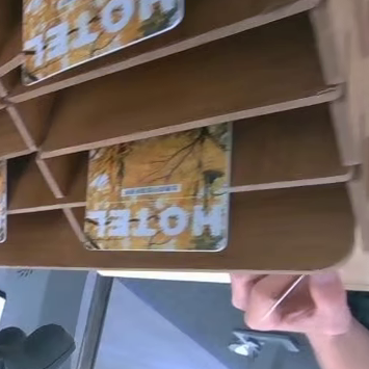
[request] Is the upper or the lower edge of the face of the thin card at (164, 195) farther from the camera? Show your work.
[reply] Normal (right, down, forward): [-0.38, -0.25, -0.89]
Result: upper
